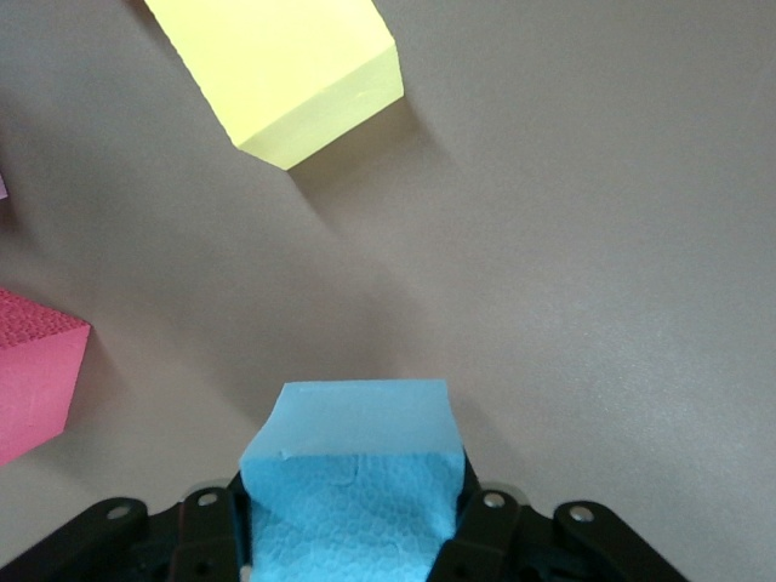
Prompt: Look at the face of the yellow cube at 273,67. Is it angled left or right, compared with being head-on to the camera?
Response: Left.

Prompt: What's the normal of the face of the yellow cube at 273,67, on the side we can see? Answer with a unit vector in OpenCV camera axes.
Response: (-0.08, 0.18, -0.98)

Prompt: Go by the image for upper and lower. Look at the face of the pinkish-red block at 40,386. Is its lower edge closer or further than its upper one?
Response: Further.

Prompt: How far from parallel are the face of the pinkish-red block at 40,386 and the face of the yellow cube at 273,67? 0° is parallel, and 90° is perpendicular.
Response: 89 deg.

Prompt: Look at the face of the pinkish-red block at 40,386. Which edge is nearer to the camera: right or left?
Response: The left edge.

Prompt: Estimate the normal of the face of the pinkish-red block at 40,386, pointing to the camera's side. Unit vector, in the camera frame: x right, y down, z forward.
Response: (0.93, 0.36, -0.03)

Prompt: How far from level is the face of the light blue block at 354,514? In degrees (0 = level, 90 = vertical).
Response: 5 deg.

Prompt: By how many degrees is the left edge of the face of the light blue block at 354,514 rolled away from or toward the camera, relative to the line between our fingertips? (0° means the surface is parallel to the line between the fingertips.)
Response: 0 deg.

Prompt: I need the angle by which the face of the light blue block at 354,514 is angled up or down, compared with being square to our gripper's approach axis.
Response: 1 deg up.

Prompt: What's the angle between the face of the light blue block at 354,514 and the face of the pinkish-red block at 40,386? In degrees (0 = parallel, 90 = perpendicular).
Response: 88 deg.

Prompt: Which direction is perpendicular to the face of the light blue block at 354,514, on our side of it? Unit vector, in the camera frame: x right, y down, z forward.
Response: (-0.02, 0.06, -1.00)

